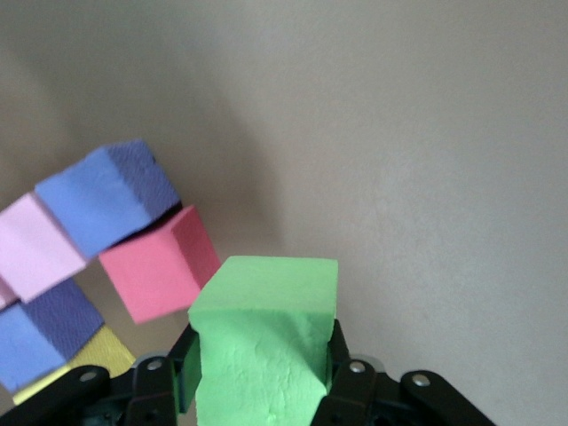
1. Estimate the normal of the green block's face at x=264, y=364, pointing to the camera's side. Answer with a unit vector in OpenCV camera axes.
(-0.10, 0.21, -0.97)
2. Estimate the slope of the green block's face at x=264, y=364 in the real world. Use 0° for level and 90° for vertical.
5°.
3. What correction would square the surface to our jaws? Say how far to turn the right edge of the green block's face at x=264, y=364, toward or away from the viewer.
Turn it away from the viewer by 5°.
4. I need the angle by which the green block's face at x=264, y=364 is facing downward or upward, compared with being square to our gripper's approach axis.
Downward by 8°.
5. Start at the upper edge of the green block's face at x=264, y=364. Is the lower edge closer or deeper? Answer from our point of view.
Deeper.
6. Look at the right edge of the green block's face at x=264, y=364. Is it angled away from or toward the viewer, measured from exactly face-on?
Toward the viewer.
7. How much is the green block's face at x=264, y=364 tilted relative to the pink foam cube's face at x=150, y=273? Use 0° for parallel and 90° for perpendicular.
5°.
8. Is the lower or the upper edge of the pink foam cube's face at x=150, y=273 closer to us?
The upper edge.
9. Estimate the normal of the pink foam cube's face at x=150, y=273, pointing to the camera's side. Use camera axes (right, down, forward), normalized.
(-0.05, 0.28, -0.96)
